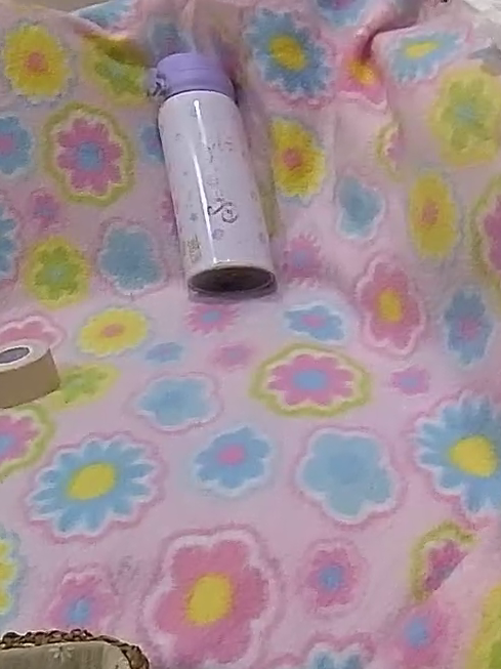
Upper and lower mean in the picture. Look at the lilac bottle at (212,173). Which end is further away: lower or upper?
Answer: upper
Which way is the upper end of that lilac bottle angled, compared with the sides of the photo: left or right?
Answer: left
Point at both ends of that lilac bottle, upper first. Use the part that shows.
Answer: (183,53) and (234,295)
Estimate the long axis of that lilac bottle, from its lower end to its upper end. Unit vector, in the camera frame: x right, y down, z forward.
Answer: x=-0.10, y=-0.95, z=0.29
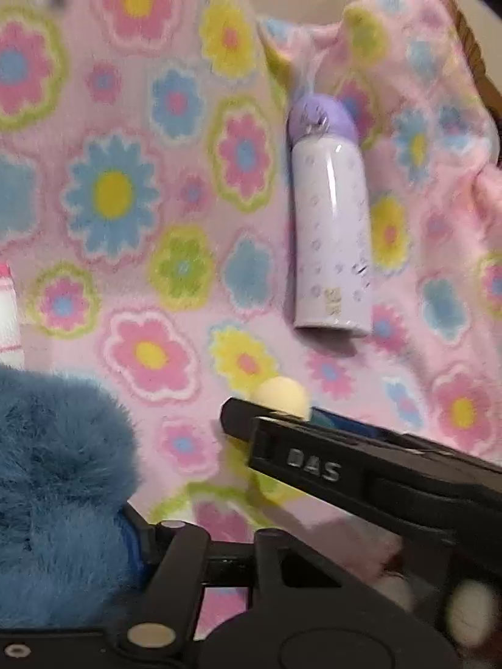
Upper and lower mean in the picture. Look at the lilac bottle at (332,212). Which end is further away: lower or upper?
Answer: upper
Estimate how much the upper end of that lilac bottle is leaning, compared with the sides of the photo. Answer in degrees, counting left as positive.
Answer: 4
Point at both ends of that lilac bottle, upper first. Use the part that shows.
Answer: (317,93) and (333,331)
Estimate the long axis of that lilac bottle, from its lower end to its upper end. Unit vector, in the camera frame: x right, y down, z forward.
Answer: x=0.10, y=-0.99, z=0.13
